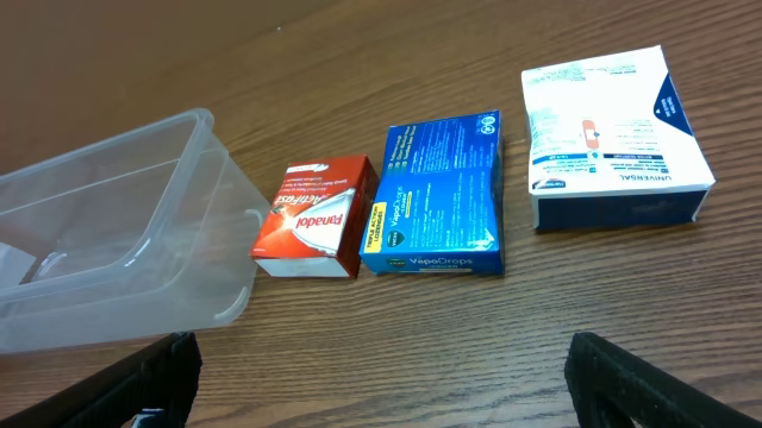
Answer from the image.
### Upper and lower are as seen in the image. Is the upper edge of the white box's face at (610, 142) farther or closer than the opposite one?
Farther

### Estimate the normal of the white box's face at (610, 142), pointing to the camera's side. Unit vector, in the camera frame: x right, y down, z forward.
x=-0.27, y=-0.57, z=-0.77

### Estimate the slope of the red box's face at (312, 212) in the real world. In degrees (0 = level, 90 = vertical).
1°

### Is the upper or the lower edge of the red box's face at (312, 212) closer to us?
Lower

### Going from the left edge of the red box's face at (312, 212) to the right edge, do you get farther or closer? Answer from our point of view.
Closer

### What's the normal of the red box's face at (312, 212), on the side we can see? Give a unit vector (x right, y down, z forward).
x=-0.34, y=-0.58, z=-0.74

